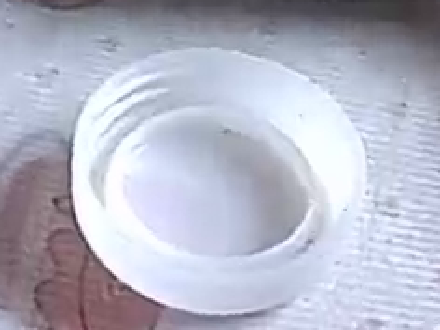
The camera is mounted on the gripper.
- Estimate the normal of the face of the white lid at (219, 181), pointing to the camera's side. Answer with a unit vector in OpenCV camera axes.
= [0.19, -0.57, -0.80]
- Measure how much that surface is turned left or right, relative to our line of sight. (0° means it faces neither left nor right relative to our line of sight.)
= right by 14 degrees
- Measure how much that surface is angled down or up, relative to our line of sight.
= up by 35 degrees
